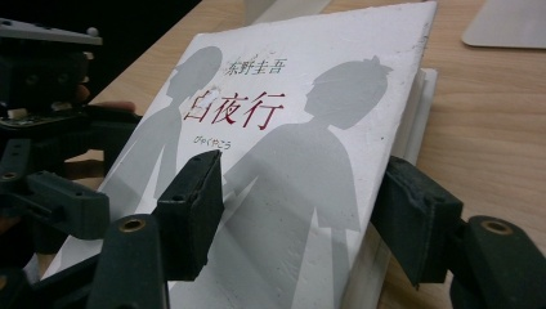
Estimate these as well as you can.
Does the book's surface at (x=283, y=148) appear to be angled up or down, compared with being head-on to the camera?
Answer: Up.
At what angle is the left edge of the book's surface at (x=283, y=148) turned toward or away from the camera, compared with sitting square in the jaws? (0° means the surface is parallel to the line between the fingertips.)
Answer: 28 degrees away from the camera.
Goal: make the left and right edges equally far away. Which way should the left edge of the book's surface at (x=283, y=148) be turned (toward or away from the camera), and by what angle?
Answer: Turn it 29 degrees toward the camera.
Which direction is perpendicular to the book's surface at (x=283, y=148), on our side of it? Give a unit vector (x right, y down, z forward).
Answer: (-0.46, -0.46, -0.76)
